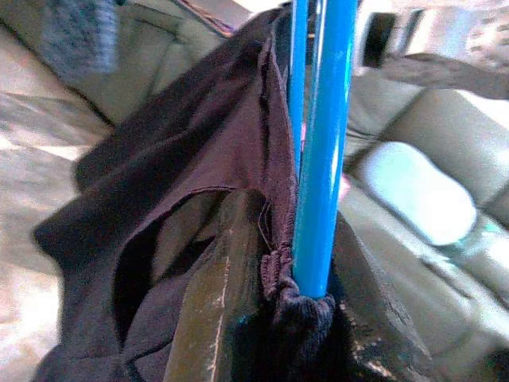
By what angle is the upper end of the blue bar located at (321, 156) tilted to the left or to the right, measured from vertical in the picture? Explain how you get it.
Ends: upper (338, 0); lower (305, 296)
Result: 6 degrees right
